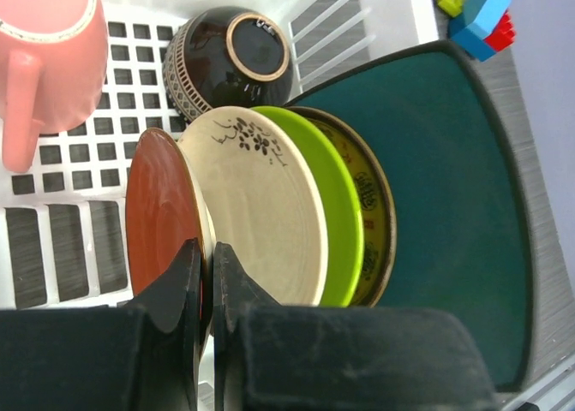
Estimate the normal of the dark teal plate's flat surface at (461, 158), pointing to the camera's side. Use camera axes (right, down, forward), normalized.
x=-0.70, y=0.09, z=-0.71

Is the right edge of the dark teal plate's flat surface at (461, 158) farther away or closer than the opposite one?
Closer

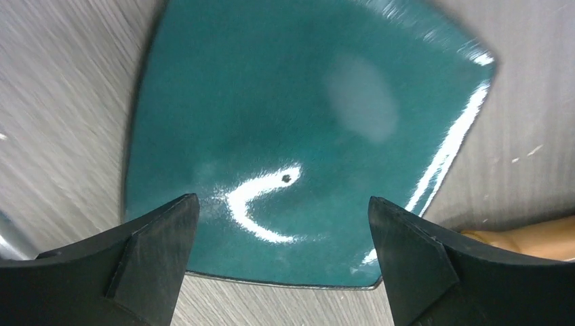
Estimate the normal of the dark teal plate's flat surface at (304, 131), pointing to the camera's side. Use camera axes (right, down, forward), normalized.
x=0.23, y=0.41, z=-0.88

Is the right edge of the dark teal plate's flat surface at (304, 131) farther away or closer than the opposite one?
Farther away

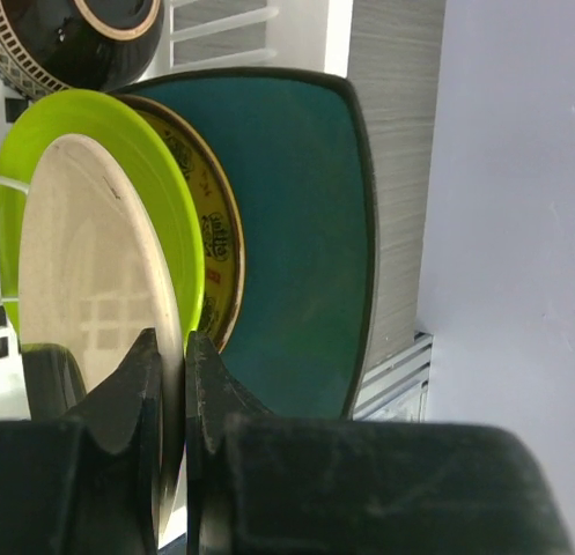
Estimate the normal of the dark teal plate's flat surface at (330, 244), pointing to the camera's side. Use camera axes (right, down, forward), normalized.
x=-0.47, y=0.16, z=-0.87

